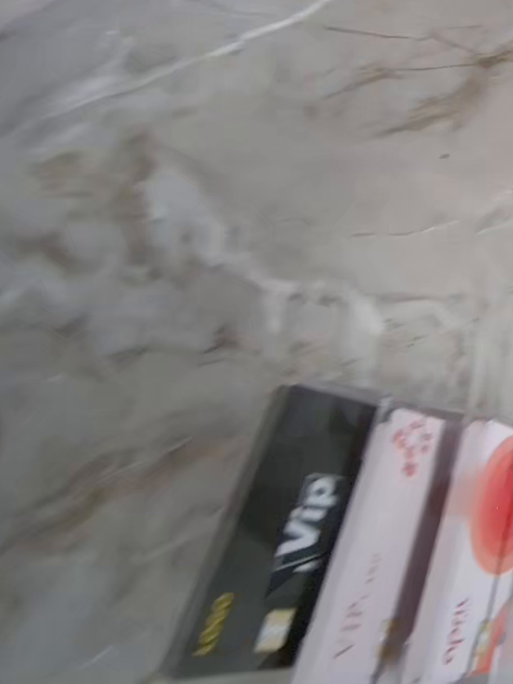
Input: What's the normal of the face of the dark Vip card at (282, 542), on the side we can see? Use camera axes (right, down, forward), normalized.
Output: (0.35, -0.05, -0.93)
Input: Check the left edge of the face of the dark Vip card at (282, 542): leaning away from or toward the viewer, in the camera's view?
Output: toward the viewer
